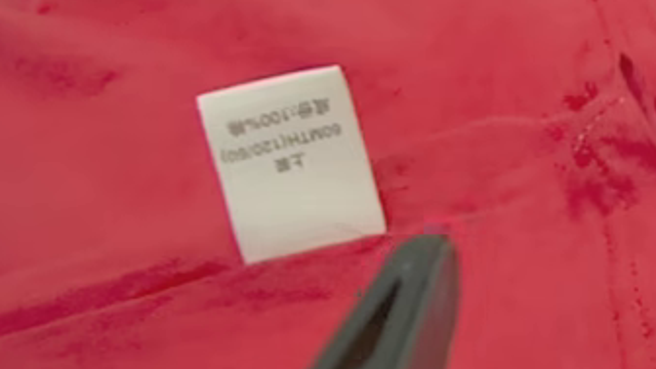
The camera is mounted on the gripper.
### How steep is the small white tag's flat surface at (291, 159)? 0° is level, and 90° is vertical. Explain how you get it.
Normal (right, down, forward): x=-0.21, y=0.15, z=-0.97
Up: x=-0.38, y=-0.72, z=-0.58
Result: 58 degrees

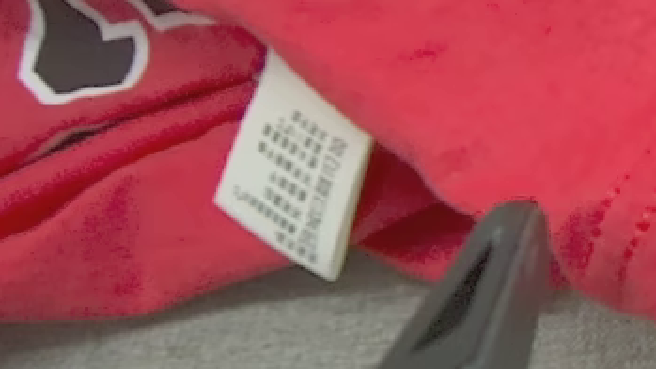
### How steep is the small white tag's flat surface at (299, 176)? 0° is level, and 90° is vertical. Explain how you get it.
Normal (right, down, forward): x=-0.67, y=-0.05, z=-0.74
Up: x=-0.51, y=-0.53, z=-0.68
Result: 30 degrees

